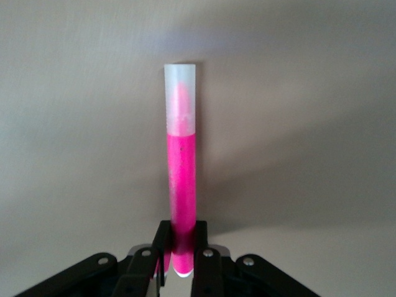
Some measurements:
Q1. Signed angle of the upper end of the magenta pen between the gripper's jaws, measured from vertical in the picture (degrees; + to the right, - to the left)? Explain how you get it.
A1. Ends: upper column 180, row 64; lower column 183, row 276
Result: -1

